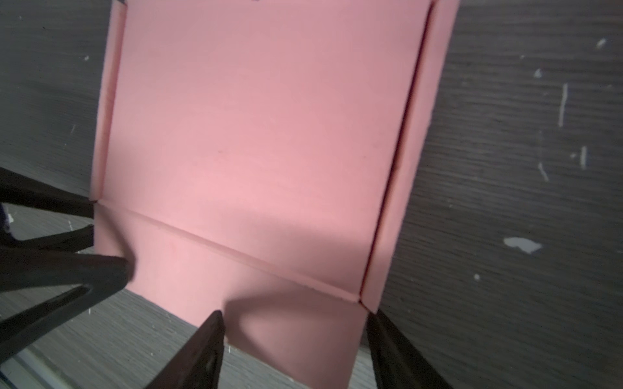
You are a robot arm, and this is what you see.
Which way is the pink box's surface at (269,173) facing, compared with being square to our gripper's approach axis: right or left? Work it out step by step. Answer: Normal (right, down, forward): (-0.24, 0.01, -0.97)
Fingers: (-0.07, -0.44, 0.89)
Result: left
